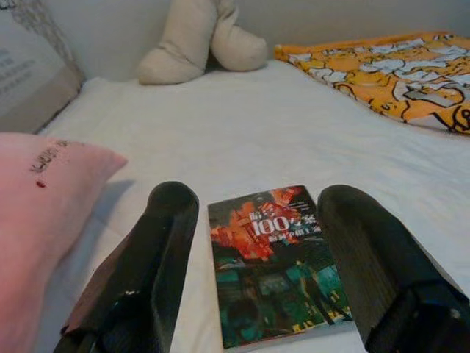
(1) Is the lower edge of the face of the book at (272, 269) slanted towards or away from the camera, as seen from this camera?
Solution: towards
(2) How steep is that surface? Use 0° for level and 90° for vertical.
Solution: 3 degrees
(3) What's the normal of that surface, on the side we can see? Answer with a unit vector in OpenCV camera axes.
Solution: x=-0.14, y=-0.81, z=-0.57
